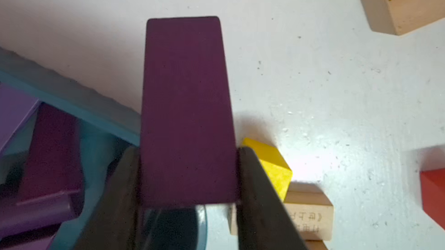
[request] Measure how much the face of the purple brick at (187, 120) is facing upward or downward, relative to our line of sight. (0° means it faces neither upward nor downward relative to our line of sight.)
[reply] 16 degrees upward
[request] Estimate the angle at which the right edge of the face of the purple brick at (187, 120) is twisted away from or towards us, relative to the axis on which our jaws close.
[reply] 5 degrees towards us
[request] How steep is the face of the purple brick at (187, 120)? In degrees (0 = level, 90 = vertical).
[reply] 37 degrees
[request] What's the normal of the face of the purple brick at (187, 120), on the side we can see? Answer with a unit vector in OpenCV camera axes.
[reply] (0.02, -0.26, -0.97)
